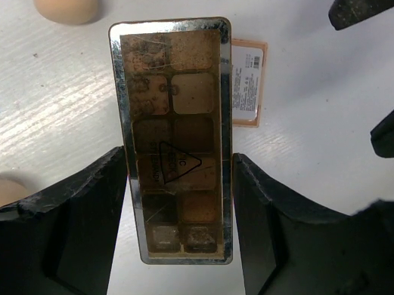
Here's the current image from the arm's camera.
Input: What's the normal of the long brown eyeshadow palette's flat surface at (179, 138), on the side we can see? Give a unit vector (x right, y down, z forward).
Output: x=-0.01, y=0.37, z=-0.93
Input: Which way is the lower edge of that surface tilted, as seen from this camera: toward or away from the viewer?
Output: Away.
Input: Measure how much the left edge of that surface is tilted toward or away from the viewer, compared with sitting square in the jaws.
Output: Away by 1 deg.
